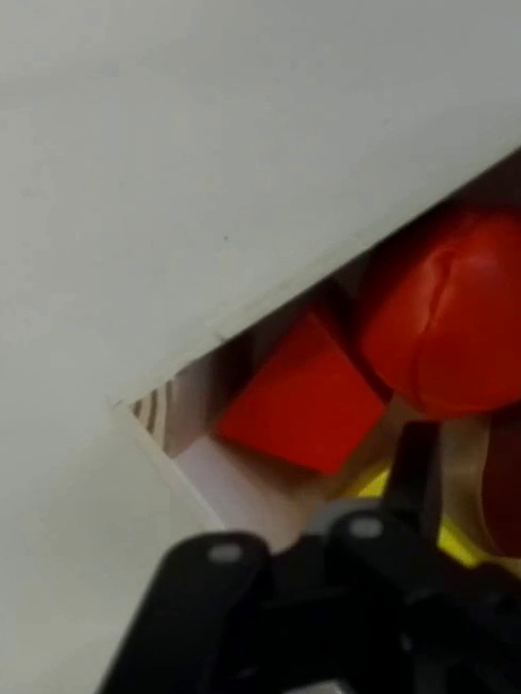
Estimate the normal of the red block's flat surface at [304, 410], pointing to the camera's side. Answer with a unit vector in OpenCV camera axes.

(-0.22, 0.26, -0.94)

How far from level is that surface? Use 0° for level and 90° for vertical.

4°

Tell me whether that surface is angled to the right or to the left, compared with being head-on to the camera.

To the left

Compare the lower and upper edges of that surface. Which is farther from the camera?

The lower edge

